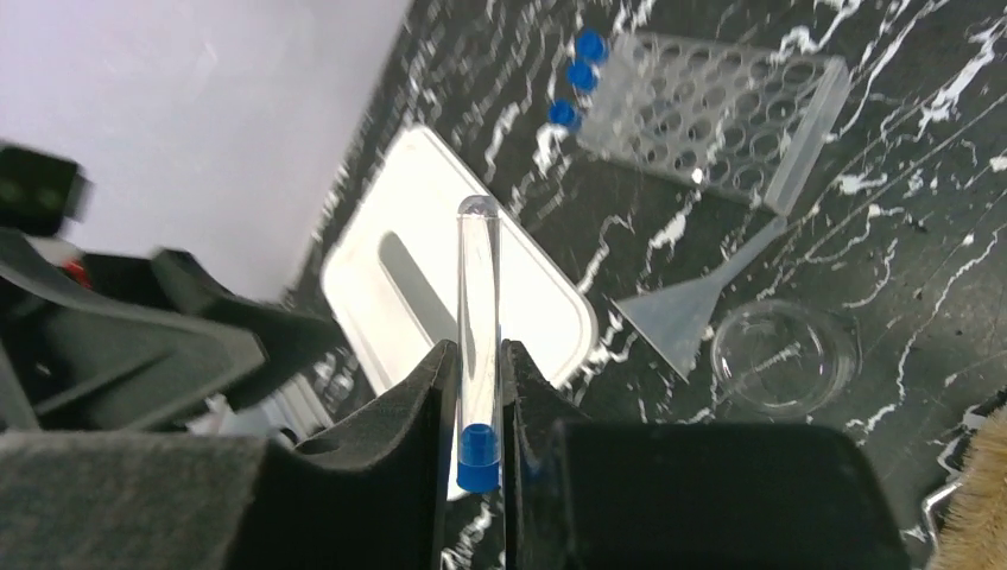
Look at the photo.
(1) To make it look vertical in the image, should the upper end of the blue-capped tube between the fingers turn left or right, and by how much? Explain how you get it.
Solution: Ends: upper <480, 196>; lower <479, 492>
Result: 0 degrees
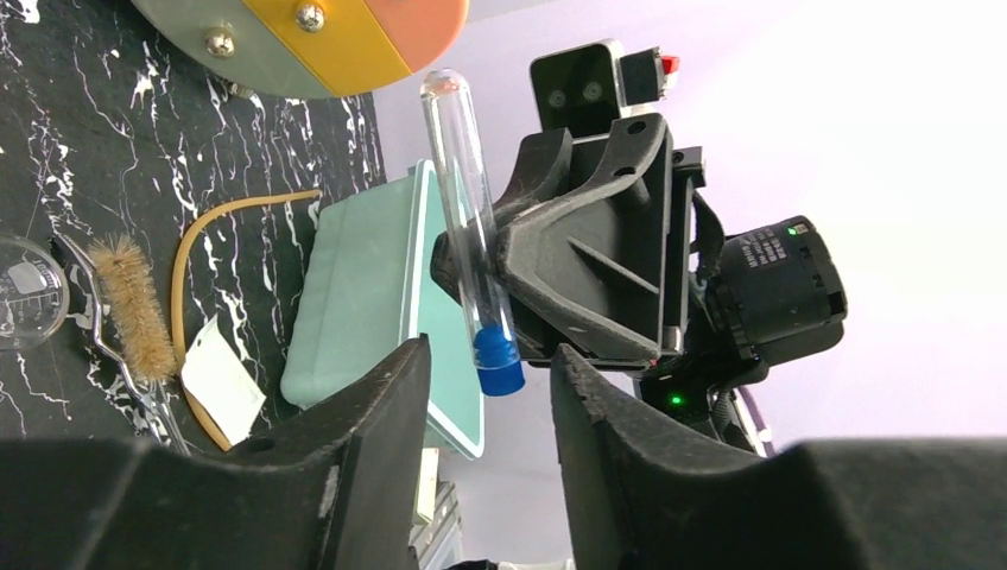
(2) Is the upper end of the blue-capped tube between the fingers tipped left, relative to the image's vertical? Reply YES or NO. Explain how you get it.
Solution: Ends: upper <439, 70>; lower <503, 395>
Result: YES
